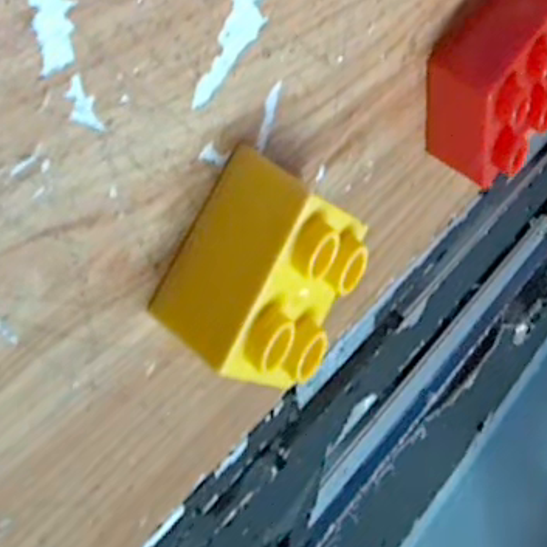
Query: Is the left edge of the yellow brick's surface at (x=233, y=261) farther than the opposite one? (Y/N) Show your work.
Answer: Normal (right, down, forward): [-0.41, -0.14, -0.90]
Result: Y
